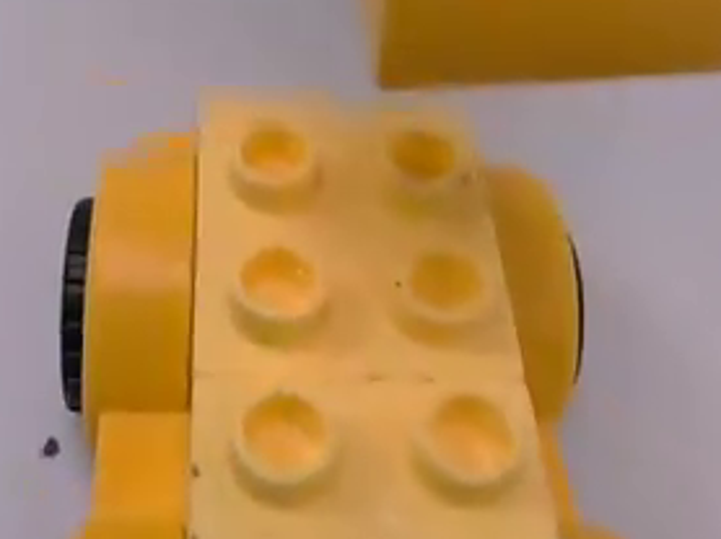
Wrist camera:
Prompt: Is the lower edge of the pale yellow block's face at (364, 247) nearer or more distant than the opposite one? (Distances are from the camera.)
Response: nearer

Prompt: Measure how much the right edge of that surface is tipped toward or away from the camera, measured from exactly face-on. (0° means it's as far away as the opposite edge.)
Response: 6 degrees away

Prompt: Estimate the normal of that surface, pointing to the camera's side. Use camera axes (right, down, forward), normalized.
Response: x=0.08, y=-0.53, z=-0.84

